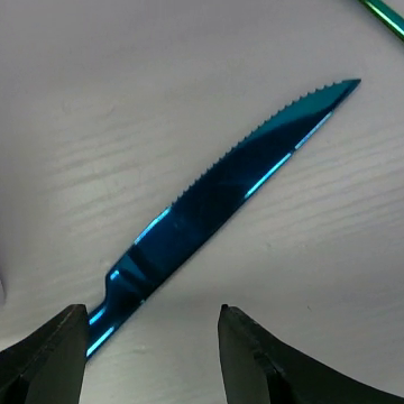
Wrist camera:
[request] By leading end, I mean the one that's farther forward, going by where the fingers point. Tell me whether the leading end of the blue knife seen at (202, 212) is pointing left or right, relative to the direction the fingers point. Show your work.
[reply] Ends: right (347, 69); left (72, 341)
Axis, left to right (right, down, forward): [0.71, -0.70, -0.02]
Fingers: [-0.07, -0.67, 0.74]
Result: right
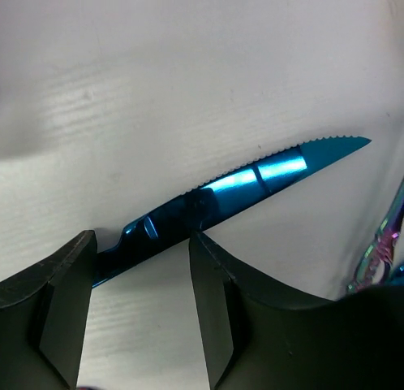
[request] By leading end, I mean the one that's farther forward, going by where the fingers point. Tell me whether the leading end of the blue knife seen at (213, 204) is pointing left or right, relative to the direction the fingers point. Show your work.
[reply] Ends: right (362, 128); left (85, 268)
Axis, left to right (right, down, forward): [0.88, -0.46, 0.09]
Fingers: [-0.11, -0.76, 0.64]
Result: right
